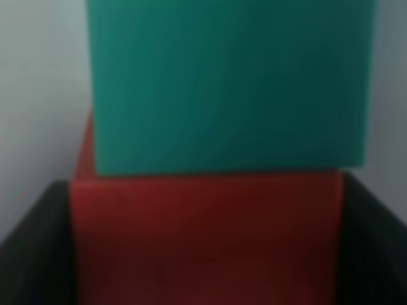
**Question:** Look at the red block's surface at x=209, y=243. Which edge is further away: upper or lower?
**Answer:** Lower

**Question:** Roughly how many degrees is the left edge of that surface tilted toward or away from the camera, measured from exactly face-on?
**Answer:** Toward by 6°

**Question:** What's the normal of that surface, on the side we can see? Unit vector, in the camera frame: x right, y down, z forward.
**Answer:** (0.08, 0.44, -0.89)

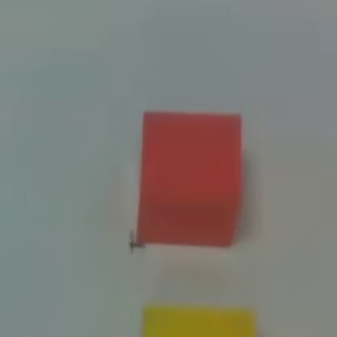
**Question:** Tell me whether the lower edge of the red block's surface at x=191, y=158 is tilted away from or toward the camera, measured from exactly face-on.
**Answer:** Toward

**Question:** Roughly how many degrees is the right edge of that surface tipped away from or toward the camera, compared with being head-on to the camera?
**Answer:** Away by 7°

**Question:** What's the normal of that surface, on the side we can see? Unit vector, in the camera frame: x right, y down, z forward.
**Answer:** (0.08, -0.54, -0.84)

